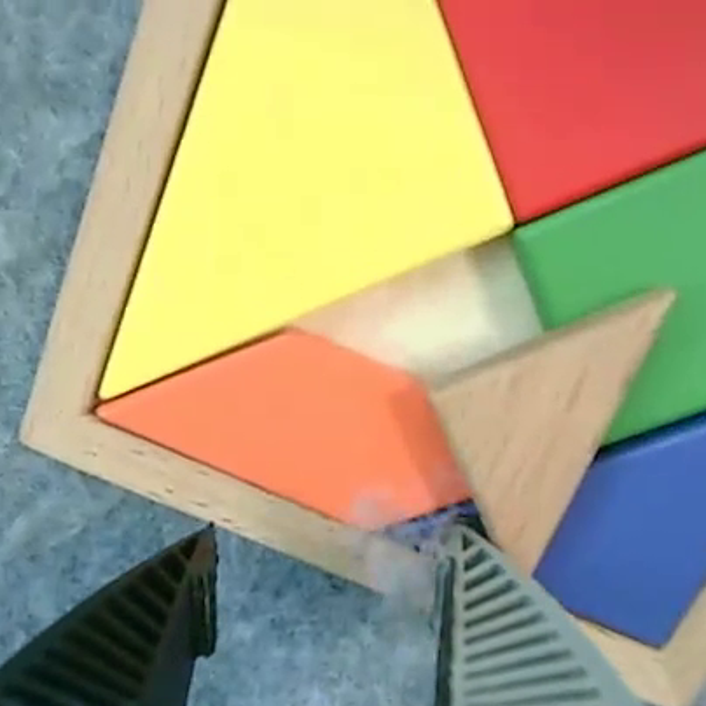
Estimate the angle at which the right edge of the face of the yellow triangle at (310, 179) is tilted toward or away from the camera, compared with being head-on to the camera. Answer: Toward the camera by 8 deg.
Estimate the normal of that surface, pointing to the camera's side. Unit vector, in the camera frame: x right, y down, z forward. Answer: (-0.09, 0.23, -0.97)
